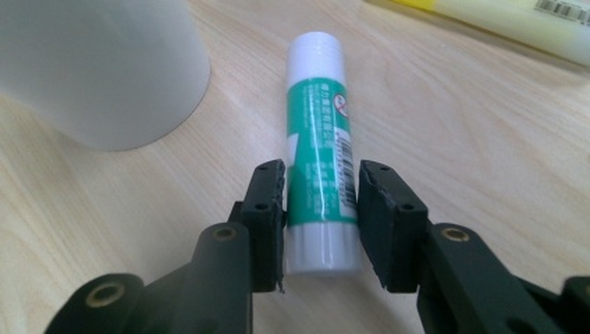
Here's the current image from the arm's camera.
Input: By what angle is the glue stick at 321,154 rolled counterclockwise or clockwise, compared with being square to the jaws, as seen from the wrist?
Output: 0 degrees
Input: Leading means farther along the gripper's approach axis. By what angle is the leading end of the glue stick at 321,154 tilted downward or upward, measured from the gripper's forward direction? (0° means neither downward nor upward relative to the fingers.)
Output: 48 degrees up
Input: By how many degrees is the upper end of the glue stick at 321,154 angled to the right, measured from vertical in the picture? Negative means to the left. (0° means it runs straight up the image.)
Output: -2
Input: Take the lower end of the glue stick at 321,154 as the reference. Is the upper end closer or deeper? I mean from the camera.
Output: deeper
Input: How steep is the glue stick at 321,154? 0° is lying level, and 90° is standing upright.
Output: 0 degrees
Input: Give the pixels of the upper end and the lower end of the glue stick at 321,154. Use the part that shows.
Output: 316,32 and 325,273
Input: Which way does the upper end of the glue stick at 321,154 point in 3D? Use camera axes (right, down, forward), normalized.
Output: (0.00, -0.91, 0.41)
